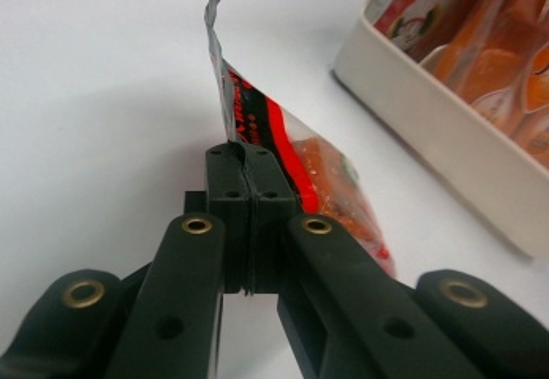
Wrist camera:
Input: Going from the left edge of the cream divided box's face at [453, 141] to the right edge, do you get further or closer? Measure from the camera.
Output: closer
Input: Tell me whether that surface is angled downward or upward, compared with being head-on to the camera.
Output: down
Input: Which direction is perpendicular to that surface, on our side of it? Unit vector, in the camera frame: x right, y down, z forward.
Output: [-0.69, 0.43, -0.58]
